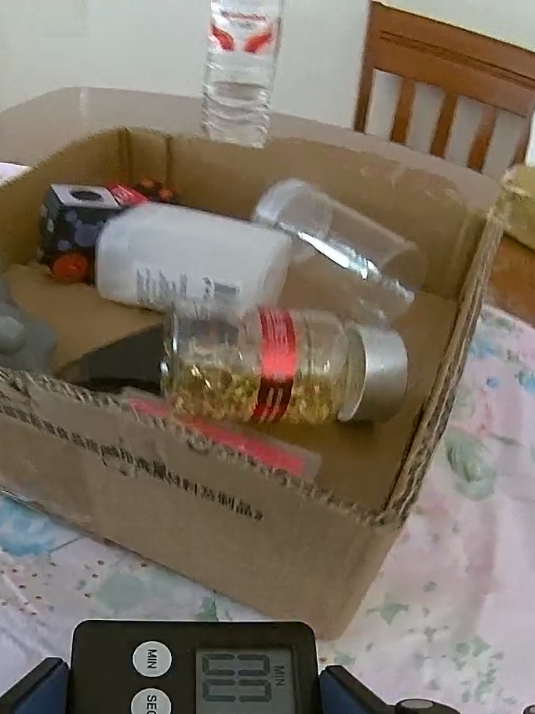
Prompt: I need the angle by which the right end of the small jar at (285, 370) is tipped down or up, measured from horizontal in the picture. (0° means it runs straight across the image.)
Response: down by 1 degree

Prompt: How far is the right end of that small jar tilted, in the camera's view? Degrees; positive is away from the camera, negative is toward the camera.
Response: 17

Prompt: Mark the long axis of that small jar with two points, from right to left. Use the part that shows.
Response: (408, 374) and (161, 372)

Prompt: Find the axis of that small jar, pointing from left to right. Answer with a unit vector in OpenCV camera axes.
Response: (0.97, 0.00, 0.26)

